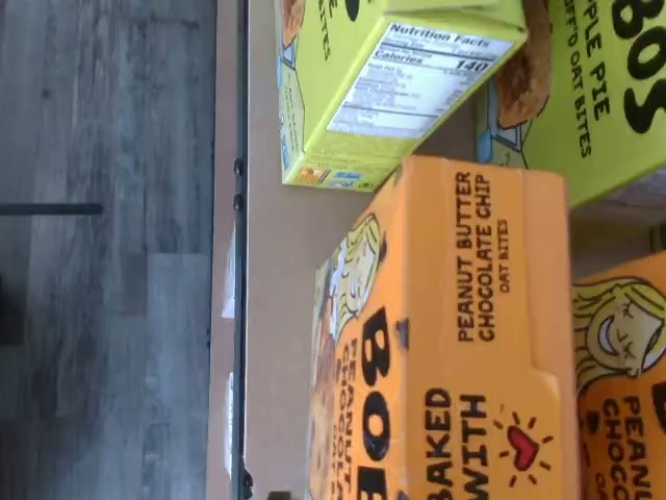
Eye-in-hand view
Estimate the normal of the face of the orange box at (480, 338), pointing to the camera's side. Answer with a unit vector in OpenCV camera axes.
x=0.15, y=-0.26, z=-0.96

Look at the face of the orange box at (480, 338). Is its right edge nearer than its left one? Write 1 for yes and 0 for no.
0

